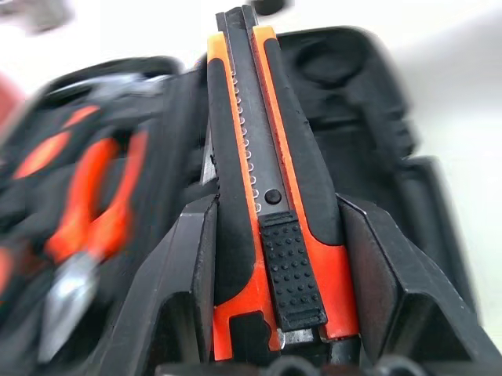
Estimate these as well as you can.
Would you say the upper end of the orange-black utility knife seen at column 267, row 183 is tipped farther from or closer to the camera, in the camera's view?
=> Farther from the camera.
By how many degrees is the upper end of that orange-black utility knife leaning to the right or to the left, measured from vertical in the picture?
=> 9 degrees to the left.
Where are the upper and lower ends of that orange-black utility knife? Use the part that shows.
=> column 237, row 6 and column 296, row 358
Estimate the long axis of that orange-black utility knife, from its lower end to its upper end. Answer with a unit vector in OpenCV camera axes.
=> x=-0.11, y=-0.86, z=0.50
